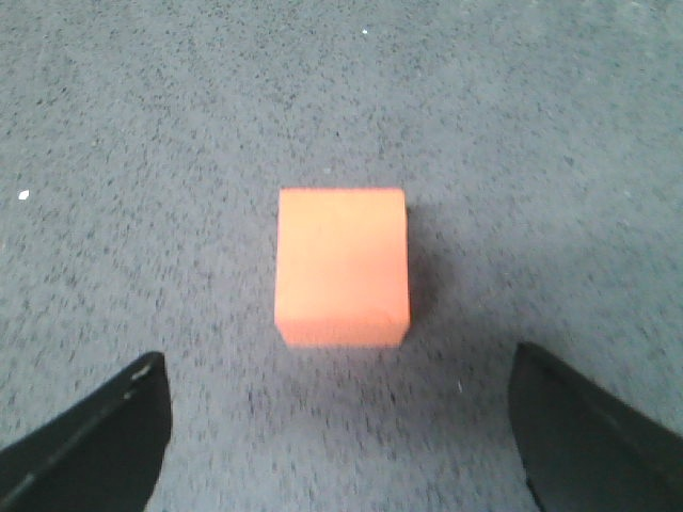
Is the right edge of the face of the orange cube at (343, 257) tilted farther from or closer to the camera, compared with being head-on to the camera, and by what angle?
farther from the camera by 1 degree

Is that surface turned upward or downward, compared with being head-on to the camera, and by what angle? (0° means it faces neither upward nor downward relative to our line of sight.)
upward by 19 degrees

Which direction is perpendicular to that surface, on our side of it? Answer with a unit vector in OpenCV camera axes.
x=0.01, y=-0.33, z=-0.94

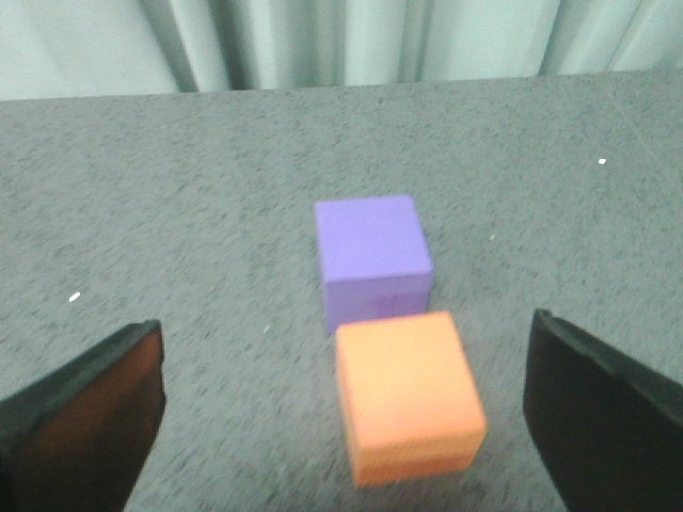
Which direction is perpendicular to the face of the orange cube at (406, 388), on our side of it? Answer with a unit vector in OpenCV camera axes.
x=-0.02, y=-0.62, z=-0.78

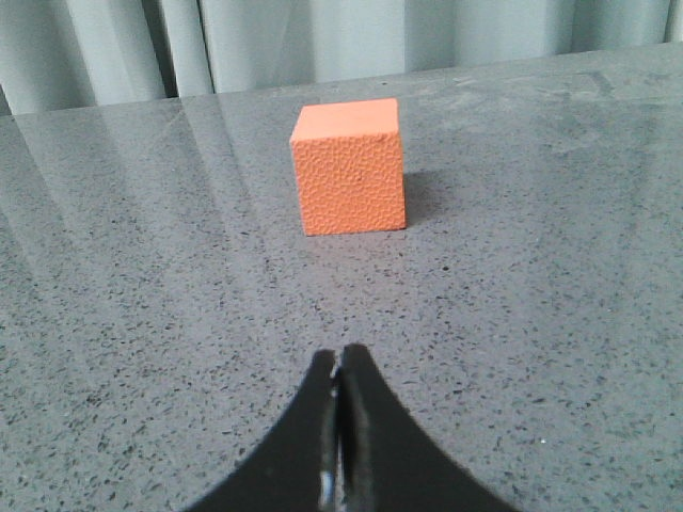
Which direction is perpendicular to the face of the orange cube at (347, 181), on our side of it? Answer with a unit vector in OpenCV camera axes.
x=-0.05, y=0.54, z=-0.84

